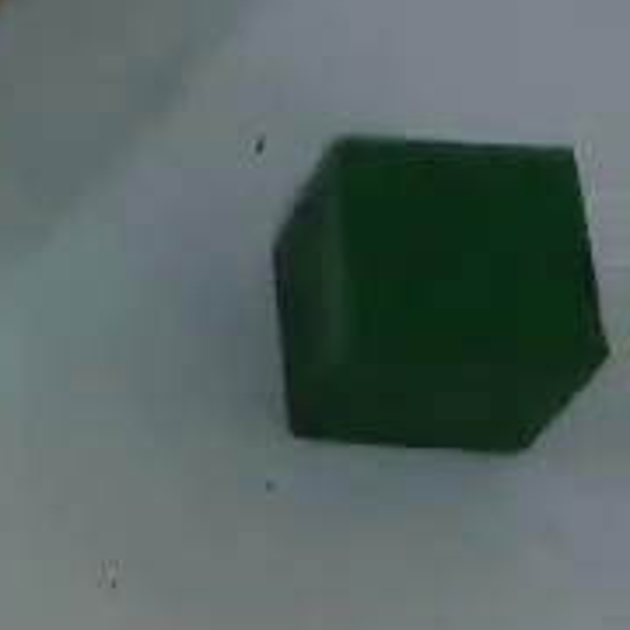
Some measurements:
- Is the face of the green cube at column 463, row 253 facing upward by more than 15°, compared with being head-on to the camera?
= yes
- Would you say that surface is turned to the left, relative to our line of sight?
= no
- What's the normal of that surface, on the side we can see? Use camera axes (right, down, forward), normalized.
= (0.24, -0.44, -0.87)
